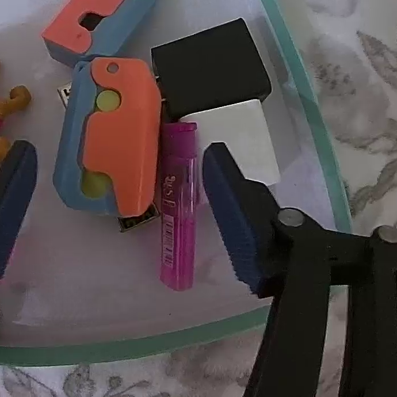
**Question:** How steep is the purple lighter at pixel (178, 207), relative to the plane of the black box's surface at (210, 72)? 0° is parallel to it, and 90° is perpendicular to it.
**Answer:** 16 degrees

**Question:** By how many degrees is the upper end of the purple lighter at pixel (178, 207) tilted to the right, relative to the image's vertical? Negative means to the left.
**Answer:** 1

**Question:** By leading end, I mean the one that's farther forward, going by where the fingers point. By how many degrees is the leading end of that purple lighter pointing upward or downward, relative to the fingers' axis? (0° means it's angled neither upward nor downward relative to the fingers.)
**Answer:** 67 degrees up

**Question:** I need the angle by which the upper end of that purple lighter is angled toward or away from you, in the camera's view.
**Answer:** 18 degrees toward

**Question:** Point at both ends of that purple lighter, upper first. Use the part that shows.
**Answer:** (178, 122) and (176, 290)

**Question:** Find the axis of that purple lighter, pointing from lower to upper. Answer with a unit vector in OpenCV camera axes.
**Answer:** (0.00, -0.96, -0.27)

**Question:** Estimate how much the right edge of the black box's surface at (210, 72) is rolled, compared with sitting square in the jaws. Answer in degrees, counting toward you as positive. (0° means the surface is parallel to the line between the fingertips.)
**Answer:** 11

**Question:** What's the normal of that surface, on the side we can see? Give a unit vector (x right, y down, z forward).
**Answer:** (0.04, -0.01, -1.00)

